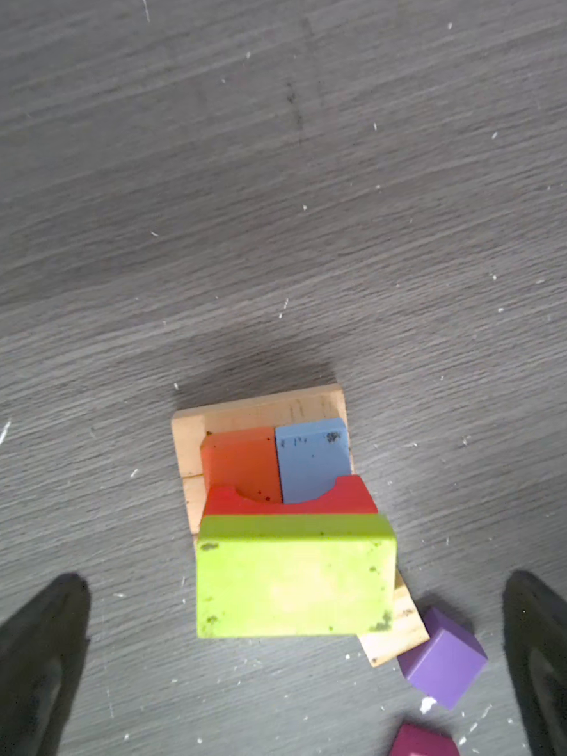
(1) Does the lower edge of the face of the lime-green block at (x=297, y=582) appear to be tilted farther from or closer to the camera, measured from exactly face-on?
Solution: farther
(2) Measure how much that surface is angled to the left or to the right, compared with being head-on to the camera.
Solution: right by 5°
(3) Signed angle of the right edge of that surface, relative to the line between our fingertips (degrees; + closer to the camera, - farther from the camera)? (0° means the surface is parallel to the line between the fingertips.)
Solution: -3
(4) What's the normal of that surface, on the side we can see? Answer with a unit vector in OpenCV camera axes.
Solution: x=0.05, y=0.17, z=-0.98
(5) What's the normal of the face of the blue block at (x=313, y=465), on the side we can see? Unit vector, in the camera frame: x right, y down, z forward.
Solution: x=0.03, y=0.11, z=-0.99
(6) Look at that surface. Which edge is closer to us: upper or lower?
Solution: upper
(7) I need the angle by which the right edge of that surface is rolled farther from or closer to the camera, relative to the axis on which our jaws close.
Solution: farther by 2°
